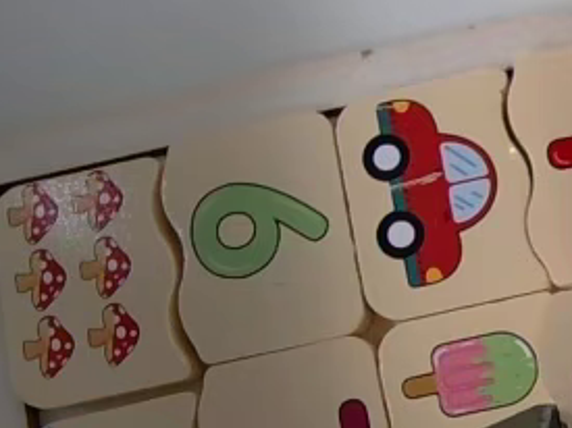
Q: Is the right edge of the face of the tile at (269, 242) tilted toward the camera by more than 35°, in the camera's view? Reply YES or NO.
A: NO
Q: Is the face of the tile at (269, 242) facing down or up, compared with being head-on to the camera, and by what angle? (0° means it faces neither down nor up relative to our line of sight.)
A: Up by 14°
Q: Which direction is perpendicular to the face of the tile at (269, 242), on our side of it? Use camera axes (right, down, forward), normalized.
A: x=-0.39, y=-0.25, z=-0.89
